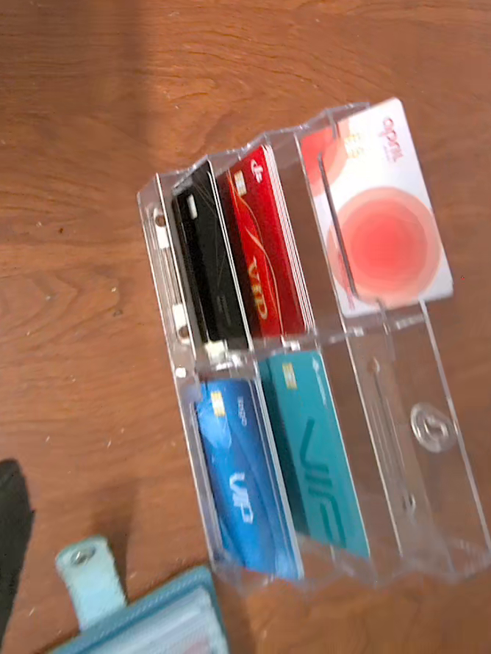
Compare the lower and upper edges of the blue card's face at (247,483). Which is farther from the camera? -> the lower edge
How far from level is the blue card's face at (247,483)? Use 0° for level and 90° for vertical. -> 60 deg
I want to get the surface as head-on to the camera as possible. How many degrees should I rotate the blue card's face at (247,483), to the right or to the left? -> turn it to the right by 44 deg
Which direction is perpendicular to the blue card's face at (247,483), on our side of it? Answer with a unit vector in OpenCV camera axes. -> [-0.66, 0.18, -0.73]
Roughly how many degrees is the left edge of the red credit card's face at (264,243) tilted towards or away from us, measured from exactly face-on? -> away from us by 50 deg
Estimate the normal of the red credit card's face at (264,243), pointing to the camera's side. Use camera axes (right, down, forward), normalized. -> [-0.78, 0.24, -0.57]
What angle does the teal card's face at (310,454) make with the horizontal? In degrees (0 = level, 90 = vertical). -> 74 deg
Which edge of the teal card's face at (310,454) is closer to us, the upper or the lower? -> the upper edge
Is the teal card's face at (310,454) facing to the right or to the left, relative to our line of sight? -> to the left
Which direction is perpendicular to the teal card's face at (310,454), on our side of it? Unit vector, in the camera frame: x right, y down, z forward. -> [-0.80, 0.22, -0.55]
